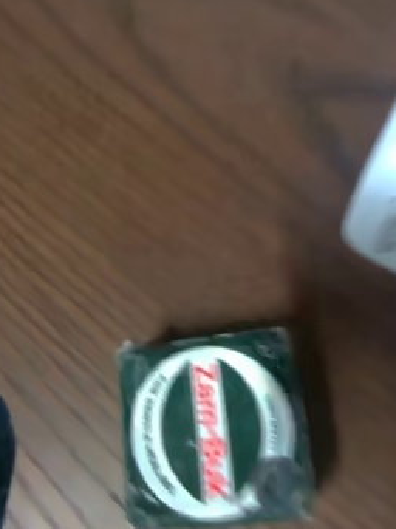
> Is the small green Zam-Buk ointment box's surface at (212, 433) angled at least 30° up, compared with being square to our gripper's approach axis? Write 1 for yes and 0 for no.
1
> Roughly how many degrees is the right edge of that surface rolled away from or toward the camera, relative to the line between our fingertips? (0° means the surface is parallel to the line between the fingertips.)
5° toward.
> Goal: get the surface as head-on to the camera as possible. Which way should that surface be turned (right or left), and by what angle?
Turn it 7° right.
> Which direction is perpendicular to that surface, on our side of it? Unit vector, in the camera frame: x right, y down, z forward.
(-0.14, -0.23, -0.96)
